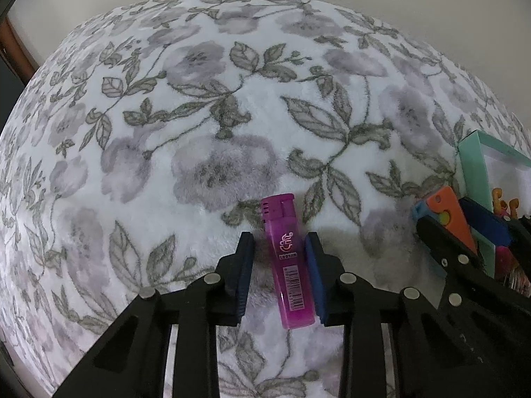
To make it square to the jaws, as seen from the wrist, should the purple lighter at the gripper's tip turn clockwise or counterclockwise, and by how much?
Turn it CW by 11 degrees
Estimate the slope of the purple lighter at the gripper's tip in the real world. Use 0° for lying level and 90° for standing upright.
0 degrees
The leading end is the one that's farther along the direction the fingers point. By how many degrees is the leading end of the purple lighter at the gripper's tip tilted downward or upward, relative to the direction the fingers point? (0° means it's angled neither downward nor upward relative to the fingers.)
Up by 58 degrees
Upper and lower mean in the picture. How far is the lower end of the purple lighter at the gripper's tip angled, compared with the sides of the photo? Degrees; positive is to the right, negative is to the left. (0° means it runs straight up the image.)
10
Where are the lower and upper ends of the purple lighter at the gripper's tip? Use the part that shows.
299,327 and 276,195
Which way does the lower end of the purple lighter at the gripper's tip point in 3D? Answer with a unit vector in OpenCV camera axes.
[0.15, 0.96, -0.23]
